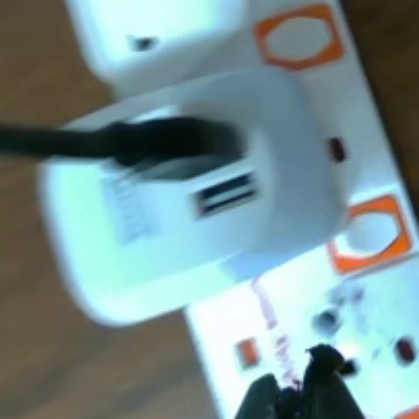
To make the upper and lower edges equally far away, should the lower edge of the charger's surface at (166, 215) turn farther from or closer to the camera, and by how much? turn it 1° closer to the camera
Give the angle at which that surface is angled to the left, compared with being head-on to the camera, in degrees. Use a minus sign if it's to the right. 21
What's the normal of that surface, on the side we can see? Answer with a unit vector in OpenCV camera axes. x=-0.30, y=0.01, z=-0.95
